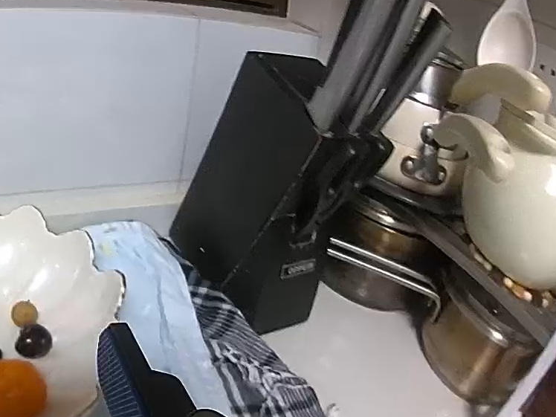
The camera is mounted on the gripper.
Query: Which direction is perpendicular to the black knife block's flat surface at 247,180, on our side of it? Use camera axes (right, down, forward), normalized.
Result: [-0.74, 0.10, -0.67]
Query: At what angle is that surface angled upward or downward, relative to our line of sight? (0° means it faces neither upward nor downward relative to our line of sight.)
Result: 7° downward.
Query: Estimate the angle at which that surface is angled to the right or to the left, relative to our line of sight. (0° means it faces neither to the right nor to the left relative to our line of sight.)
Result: 52° to the left.
